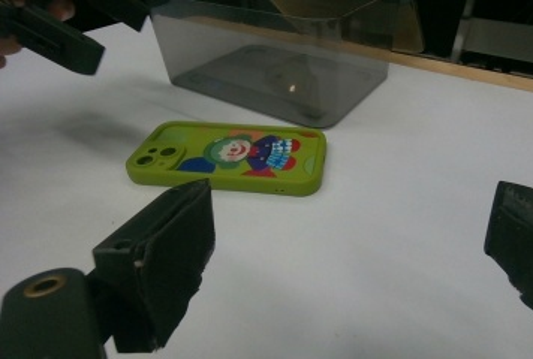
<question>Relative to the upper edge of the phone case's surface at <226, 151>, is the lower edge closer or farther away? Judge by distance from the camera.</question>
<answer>closer</answer>
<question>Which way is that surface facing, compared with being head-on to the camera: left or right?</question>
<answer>left</answer>
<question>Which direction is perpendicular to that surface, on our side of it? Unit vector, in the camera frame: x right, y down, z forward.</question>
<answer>x=-0.09, y=-0.76, z=-0.64</answer>
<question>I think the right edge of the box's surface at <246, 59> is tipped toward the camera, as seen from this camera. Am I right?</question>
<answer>yep</answer>
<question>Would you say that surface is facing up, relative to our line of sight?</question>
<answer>nope</answer>
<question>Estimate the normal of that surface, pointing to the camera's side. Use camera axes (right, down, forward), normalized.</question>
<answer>x=-0.61, y=0.54, z=-0.58</answer>
